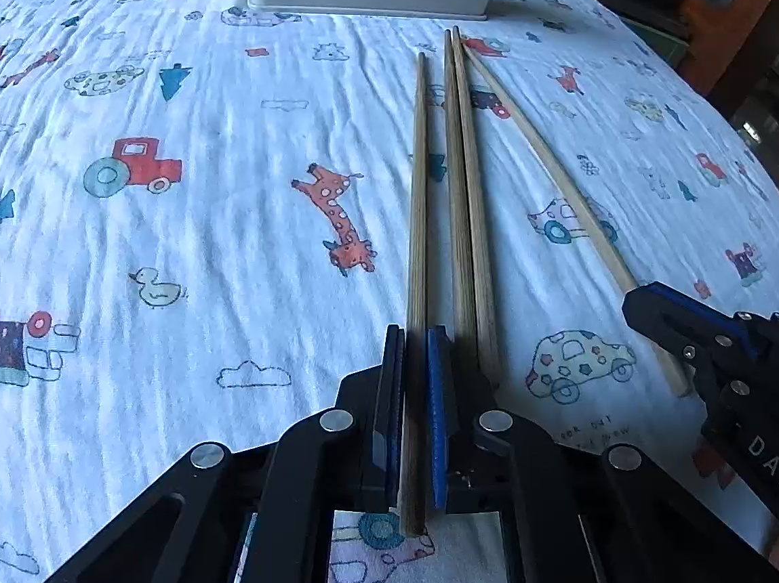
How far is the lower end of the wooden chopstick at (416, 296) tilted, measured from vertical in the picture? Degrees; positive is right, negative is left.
-1
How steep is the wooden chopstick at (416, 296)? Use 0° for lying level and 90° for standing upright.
0°
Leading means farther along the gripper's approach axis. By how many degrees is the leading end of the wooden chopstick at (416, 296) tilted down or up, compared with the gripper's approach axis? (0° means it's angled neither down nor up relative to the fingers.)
up by 37°
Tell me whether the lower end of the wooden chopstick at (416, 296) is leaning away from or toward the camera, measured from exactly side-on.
toward the camera
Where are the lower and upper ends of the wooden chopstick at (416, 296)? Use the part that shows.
(411, 536) and (422, 53)
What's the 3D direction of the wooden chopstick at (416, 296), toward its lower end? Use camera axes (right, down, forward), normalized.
[-0.06, 0.87, -0.49]
